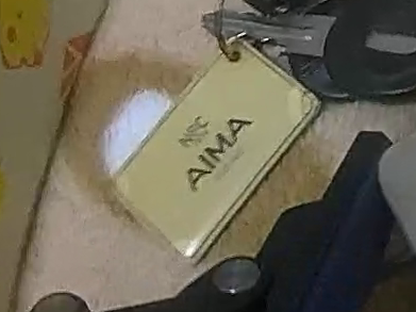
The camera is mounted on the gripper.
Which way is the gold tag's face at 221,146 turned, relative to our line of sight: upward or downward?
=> up
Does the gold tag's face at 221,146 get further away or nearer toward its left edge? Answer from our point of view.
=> further away
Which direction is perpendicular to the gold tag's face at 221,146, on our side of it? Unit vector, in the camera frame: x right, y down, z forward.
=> x=-0.39, y=-0.34, z=-0.86
